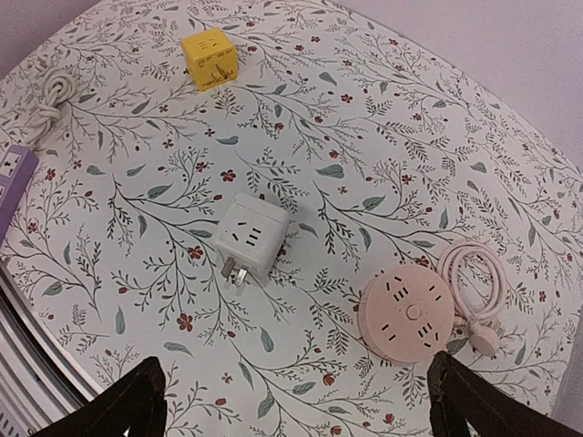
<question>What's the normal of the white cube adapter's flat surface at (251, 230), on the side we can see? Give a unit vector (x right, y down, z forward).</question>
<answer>[0.09, -0.34, -0.93]</answer>
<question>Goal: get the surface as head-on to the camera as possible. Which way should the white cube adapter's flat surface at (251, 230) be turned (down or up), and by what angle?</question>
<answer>turn it 18° down</answer>
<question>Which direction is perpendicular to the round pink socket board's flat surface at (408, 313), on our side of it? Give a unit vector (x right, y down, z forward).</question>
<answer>[0.08, -0.36, -0.93]</answer>
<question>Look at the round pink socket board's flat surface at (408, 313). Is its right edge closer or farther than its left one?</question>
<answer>farther</answer>
